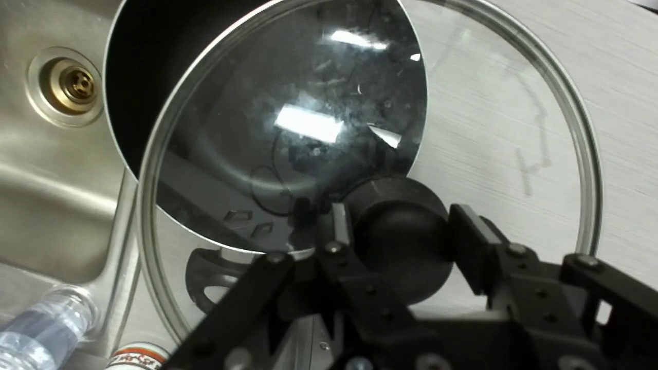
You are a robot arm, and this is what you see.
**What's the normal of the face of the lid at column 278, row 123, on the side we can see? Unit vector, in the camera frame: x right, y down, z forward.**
(0.05, 0.14, -0.99)

